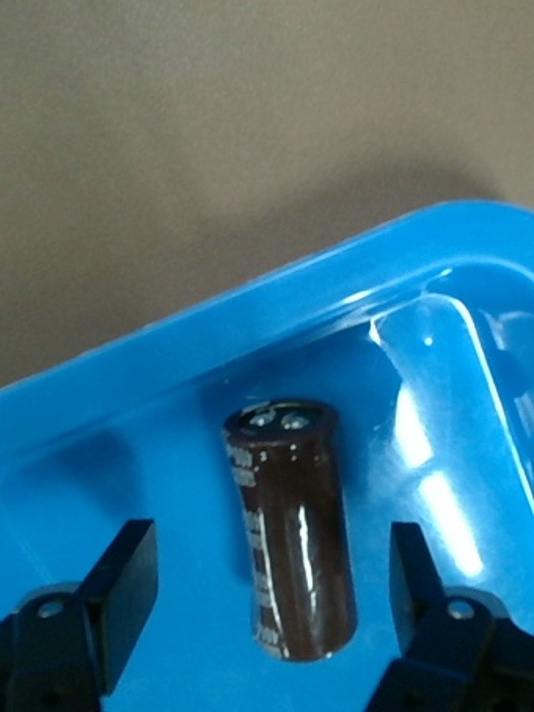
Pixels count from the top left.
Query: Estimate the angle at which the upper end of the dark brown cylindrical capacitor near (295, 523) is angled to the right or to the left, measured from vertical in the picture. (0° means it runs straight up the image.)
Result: 10° left
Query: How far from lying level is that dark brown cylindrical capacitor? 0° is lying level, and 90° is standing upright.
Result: 2°
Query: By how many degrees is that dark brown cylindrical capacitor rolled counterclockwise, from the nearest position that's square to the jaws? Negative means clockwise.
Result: 7
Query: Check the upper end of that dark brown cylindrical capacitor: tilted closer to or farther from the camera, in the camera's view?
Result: Closer
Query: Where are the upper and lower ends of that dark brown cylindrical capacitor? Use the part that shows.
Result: (274, 401) and (318, 658)
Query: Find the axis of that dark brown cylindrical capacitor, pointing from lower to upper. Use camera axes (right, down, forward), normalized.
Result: x=-0.16, y=-0.95, z=-0.28
